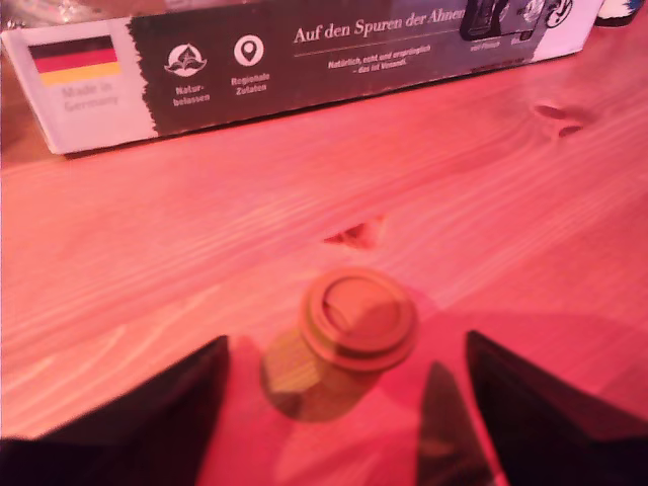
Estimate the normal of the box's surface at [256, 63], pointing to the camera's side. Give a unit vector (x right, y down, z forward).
[0.44, 0.70, -0.56]
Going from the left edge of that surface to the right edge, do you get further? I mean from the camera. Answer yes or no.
yes
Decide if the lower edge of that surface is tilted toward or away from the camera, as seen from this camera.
away
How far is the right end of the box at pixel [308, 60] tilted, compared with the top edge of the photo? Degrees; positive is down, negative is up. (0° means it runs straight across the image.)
-8
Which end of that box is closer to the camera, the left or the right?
the left end
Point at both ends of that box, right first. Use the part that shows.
[598, 22] and [21, 98]
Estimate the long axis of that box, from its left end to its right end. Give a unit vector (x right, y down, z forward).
[0.89, -0.27, 0.37]
